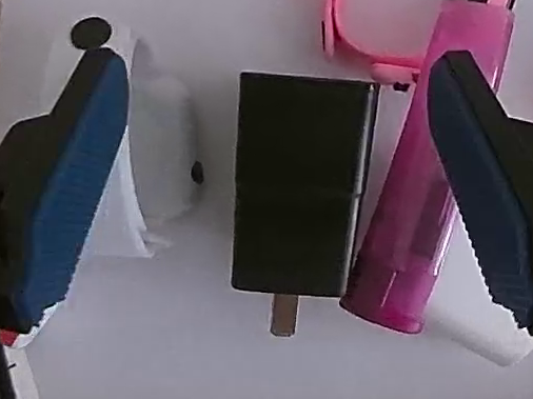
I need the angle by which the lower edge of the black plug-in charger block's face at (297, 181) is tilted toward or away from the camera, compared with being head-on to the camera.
15° away
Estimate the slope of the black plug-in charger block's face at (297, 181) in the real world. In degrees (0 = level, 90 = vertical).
11°
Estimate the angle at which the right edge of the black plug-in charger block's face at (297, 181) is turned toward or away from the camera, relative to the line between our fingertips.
7° toward
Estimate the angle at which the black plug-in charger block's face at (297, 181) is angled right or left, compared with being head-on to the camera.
5° left
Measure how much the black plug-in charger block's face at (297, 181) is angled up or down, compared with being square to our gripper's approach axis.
26° up
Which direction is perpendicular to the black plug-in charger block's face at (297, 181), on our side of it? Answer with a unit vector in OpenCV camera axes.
[-0.13, 0.28, -0.95]
